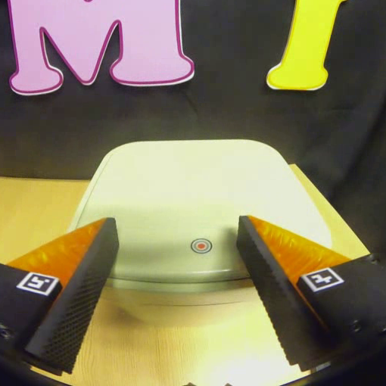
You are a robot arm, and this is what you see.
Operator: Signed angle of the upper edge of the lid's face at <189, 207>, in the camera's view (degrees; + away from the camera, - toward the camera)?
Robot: 44
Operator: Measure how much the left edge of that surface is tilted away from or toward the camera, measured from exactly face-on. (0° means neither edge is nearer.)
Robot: 1 degree toward the camera
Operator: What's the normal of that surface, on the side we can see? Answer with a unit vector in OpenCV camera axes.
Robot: x=0.02, y=-0.74, z=-0.68
